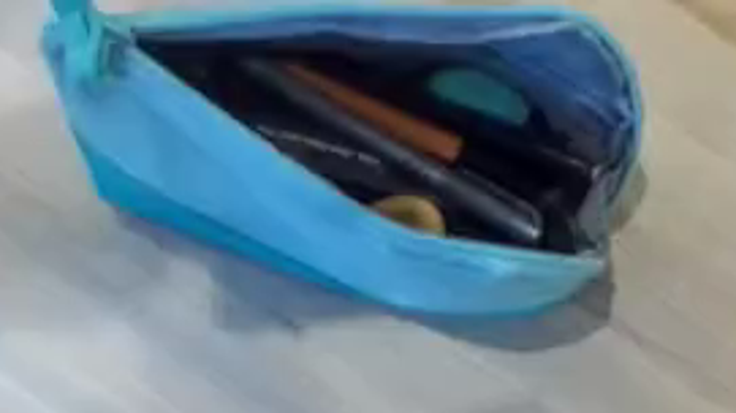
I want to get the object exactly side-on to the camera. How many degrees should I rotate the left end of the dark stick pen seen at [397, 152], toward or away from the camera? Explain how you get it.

Ends: left [243, 63]; right [541, 236]
Axis, right to left (right, down, forward): (-0.86, -0.47, 0.21)
Result: turn it 12 degrees toward the camera

